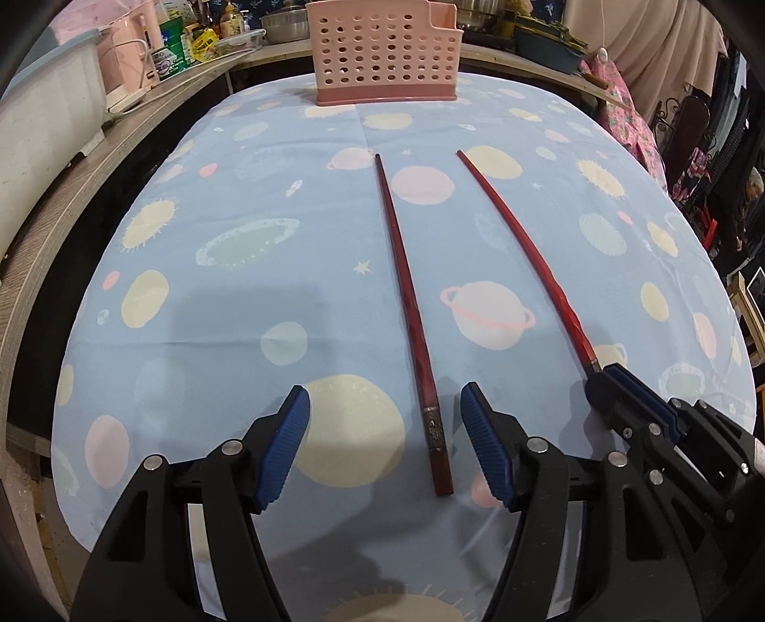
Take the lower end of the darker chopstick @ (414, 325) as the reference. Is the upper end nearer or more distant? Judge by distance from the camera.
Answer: more distant
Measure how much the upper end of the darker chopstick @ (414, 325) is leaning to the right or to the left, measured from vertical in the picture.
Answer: left by 11 degrees
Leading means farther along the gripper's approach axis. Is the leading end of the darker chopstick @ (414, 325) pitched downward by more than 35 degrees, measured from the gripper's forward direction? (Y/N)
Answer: N
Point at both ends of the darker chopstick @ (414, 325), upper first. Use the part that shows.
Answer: (376, 154) and (445, 495)
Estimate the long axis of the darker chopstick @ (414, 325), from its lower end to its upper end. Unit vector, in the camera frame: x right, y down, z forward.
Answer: x=-0.13, y=-0.86, z=0.50
